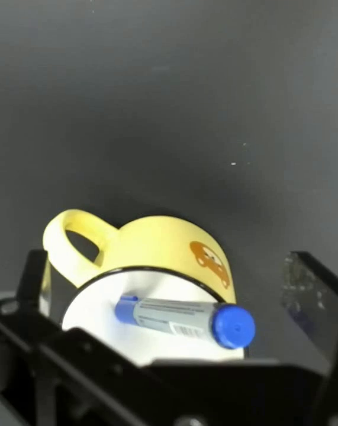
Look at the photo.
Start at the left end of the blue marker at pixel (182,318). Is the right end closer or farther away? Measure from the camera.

closer

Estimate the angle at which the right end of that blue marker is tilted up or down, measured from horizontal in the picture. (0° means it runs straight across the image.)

8 deg down

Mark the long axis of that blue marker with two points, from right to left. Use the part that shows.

(255,329) and (114,308)

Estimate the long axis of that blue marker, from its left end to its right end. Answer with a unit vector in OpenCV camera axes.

x=0.55, y=-0.14, z=-0.83

